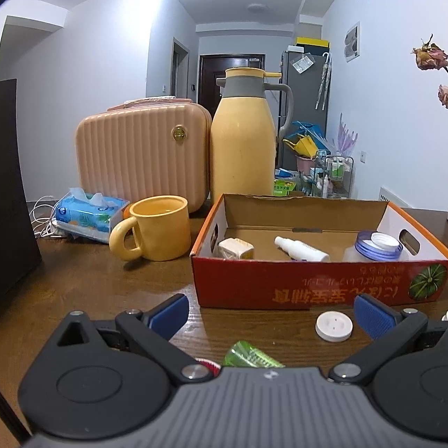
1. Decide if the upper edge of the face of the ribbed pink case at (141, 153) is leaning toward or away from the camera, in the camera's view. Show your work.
Normal (right, down, forward): x=-0.08, y=0.39, z=-0.92
Result: Toward.
